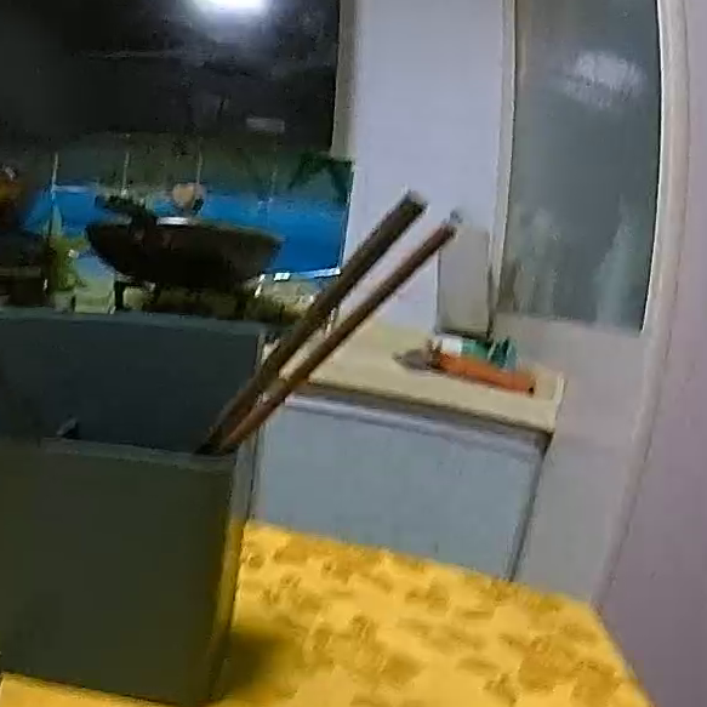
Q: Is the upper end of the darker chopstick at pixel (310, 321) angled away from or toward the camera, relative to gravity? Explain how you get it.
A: Ends: upper (419, 196); lower (202, 452)
Axis, lower to upper (right, down, forward): (0.64, -0.73, -0.24)
Up: (0.15, -0.99, -0.06)
Result: toward the camera
